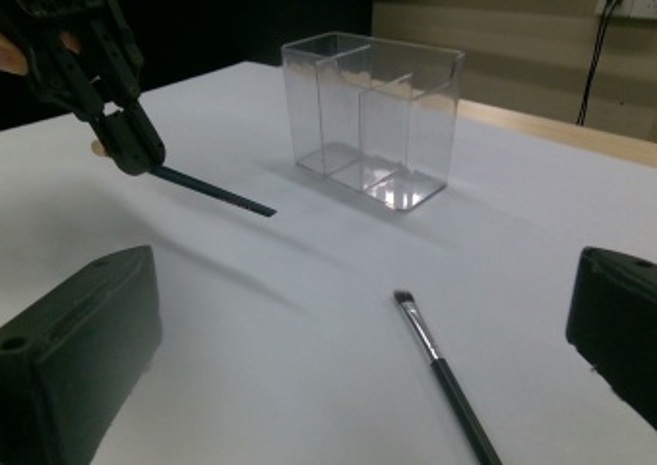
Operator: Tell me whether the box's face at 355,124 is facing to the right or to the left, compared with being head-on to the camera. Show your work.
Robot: Normal (right, down, forward): [-0.71, 0.47, -0.53]
Result: to the left
